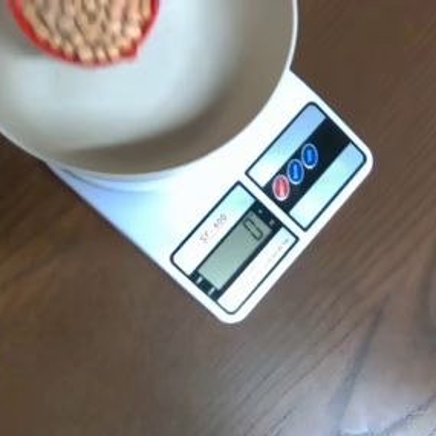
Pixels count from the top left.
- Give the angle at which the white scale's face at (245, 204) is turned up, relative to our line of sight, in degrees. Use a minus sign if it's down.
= 8
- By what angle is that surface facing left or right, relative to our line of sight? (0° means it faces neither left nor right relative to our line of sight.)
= 13° right
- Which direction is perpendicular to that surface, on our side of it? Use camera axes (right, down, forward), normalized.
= (0.18, -0.12, -0.98)
